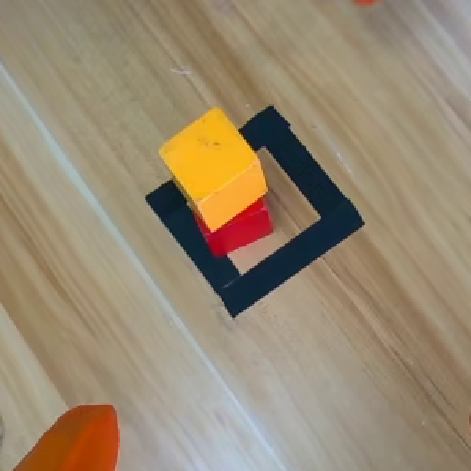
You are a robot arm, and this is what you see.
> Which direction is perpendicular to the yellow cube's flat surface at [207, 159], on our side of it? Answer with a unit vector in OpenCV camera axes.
[-0.17, -0.35, -0.92]
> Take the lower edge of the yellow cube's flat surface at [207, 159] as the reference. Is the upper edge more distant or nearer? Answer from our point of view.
more distant
